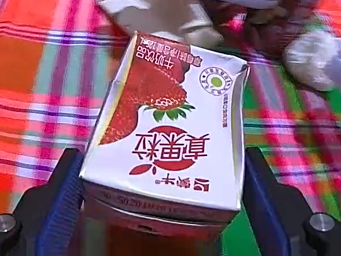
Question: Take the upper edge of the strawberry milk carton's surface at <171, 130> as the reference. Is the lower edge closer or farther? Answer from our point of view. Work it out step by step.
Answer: Normal (right, down, forward): [0.16, -0.60, -0.79]
Result: closer

